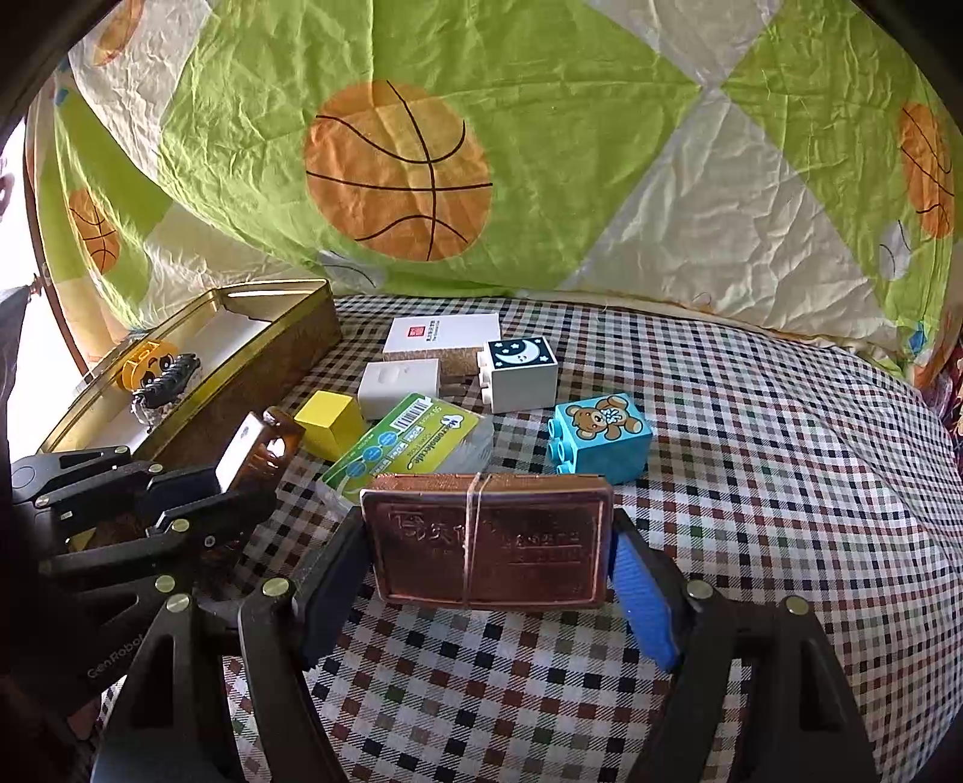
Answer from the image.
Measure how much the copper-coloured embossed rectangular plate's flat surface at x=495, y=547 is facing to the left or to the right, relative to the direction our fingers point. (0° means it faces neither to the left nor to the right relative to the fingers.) 7 deg left
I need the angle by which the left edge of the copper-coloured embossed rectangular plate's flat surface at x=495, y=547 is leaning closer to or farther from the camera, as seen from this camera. 6 deg farther
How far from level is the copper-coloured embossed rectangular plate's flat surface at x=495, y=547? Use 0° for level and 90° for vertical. 53 deg
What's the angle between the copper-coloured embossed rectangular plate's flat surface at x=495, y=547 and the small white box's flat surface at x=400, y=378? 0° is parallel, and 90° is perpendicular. 52 deg
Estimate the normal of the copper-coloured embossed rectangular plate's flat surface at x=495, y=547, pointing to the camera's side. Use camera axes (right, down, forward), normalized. (-0.12, 0.04, -0.99)
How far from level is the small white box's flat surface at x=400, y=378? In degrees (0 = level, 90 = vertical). 2 deg
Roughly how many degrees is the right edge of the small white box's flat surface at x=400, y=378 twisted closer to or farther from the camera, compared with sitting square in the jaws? 2 deg closer
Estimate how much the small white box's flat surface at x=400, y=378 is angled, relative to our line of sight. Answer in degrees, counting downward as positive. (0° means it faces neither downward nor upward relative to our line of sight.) -52
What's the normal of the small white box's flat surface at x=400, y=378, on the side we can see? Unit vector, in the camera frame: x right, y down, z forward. (-0.04, -0.76, -0.65)
